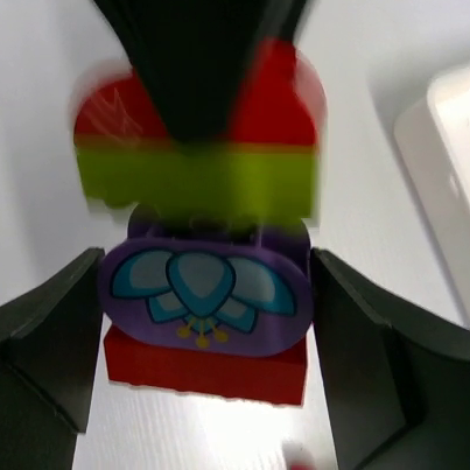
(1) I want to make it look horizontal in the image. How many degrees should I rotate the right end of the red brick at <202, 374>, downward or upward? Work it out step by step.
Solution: Ends: right <305, 387>; left <100, 361>
Result: Turn it 7 deg up
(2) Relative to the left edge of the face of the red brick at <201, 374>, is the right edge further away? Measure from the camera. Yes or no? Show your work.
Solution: Normal (right, down, forward): (-0.08, 0.48, -0.88)
Result: No
